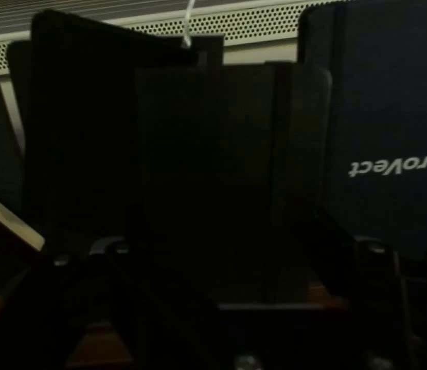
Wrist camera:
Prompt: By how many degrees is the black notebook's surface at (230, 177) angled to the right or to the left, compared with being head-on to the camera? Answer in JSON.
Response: {"direction": "right", "degrees": 8}

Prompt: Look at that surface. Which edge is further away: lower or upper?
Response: lower

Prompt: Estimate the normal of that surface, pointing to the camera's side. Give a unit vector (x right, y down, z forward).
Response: x=0.09, y=0.38, z=-0.92

